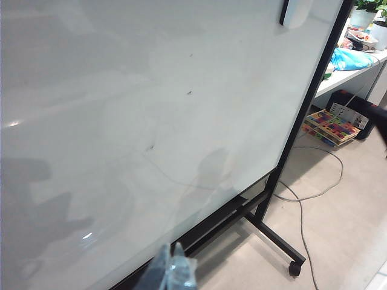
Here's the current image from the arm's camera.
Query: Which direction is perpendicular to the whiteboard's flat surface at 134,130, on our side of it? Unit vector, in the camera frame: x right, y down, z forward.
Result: x=0.67, y=0.51, z=-0.54
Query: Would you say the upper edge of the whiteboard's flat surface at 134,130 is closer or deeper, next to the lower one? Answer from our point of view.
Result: Closer
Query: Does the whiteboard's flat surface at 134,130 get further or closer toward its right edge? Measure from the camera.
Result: Further
